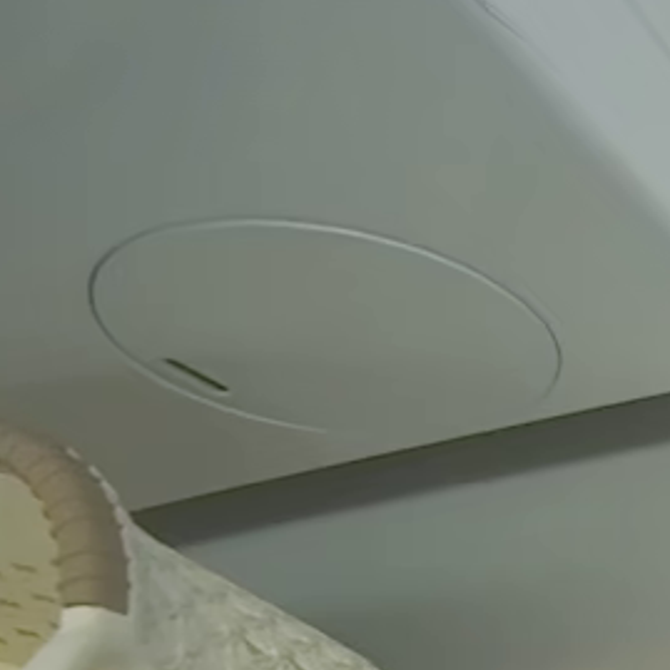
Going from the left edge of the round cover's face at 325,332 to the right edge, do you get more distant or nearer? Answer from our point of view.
nearer

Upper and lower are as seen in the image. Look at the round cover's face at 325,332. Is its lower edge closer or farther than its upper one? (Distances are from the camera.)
farther

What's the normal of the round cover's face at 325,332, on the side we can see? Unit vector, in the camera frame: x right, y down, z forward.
[-0.12, 0.84, -0.52]

